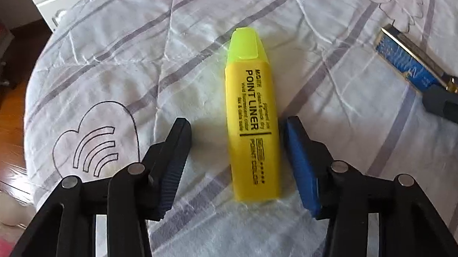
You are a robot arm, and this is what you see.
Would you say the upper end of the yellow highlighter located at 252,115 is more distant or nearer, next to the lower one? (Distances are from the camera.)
More distant
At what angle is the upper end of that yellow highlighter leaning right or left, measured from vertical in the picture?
3° left
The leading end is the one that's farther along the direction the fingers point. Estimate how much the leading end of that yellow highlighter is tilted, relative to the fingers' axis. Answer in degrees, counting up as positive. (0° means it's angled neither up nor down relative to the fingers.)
47
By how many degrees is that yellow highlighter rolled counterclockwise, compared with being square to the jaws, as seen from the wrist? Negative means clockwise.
2
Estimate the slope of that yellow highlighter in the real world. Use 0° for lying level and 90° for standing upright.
13°
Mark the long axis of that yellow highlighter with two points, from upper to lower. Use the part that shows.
246,26 and 256,202
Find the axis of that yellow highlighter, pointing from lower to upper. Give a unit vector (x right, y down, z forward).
x=-0.02, y=-0.98, z=0.21
